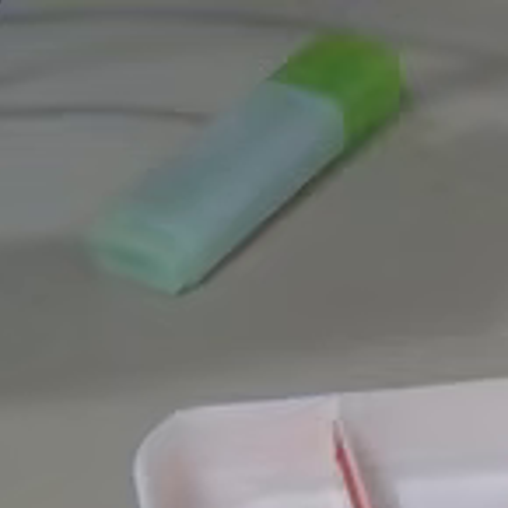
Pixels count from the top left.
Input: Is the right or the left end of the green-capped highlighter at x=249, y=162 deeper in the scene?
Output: The right end.
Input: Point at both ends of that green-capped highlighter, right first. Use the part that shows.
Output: x=387, y=43 and x=113, y=280
